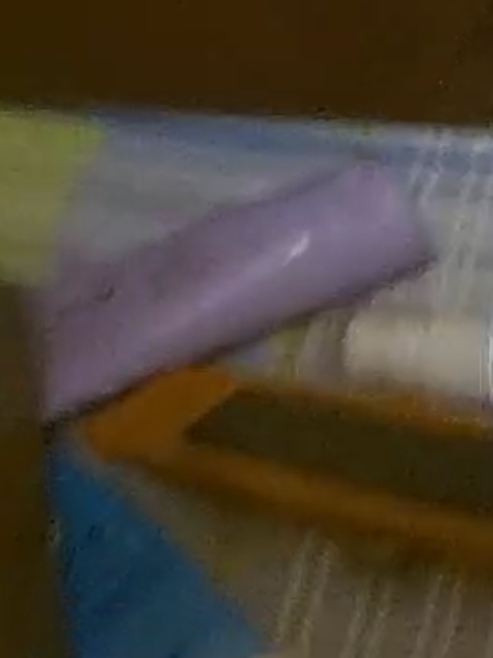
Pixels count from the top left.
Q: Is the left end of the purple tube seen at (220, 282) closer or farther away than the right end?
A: farther away
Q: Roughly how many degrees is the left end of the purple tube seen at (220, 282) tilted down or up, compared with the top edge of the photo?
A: down by 22 degrees
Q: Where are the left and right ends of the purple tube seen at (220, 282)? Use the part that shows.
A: (24, 357) and (414, 203)
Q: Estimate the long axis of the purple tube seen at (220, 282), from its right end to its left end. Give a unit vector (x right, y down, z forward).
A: x=-0.92, y=0.36, z=0.15
